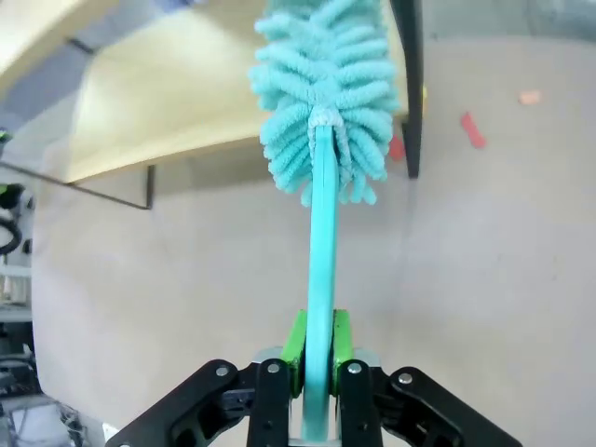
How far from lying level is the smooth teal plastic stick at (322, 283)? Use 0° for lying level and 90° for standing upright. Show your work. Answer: Ends: upper (325, 126); lower (314, 440)
Axis, lower to upper (right, down, forward): x=0.04, y=-0.98, z=0.18
Up: x=-0.29, y=-0.14, z=-0.95
Result: 3 deg
